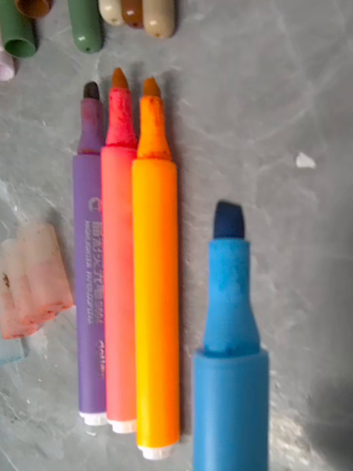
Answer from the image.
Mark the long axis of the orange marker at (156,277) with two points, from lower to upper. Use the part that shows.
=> (160,459) and (152,78)
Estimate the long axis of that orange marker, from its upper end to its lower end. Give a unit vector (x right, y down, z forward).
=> (0.01, 1.00, -0.07)
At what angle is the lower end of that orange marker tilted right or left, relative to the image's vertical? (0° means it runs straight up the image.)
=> right by 1°
